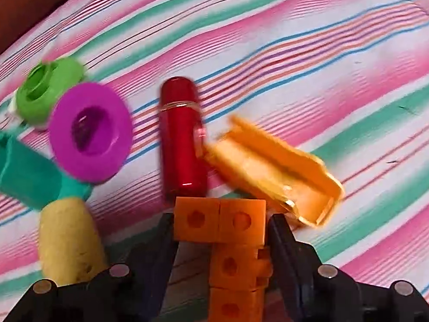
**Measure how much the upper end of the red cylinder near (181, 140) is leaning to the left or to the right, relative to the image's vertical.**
4° left

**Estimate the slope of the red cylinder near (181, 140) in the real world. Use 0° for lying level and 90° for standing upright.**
4°

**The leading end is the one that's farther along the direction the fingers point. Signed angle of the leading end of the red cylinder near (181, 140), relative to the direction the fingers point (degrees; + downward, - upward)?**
-56

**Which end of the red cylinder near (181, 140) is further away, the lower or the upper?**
upper

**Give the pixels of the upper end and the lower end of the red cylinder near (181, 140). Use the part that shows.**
(178, 76) and (186, 203)

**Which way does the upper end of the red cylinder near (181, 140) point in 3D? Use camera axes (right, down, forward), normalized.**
x=-0.11, y=-0.95, z=0.28

